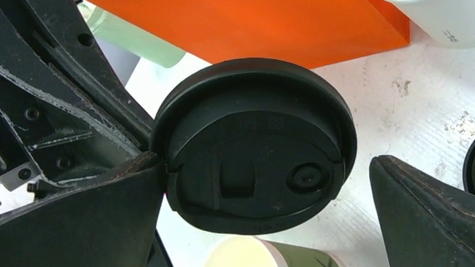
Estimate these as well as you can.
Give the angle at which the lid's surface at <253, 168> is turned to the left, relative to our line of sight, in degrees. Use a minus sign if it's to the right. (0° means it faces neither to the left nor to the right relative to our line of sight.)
-2
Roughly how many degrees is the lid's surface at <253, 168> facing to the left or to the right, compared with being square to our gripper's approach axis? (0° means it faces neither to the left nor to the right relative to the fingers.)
Right by 4 degrees
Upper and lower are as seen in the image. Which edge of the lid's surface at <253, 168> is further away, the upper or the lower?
Lower
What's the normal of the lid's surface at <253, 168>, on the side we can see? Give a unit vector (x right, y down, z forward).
[-0.01, 0.56, -0.83]
